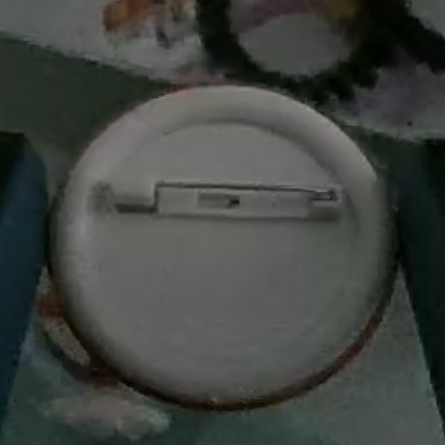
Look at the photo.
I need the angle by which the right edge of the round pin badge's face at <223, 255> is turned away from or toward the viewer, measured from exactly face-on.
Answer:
Away by 3°.
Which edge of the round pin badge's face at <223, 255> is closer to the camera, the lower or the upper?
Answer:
Lower.
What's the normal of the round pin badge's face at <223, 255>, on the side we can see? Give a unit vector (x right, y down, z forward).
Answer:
[0.04, -0.31, -0.95]
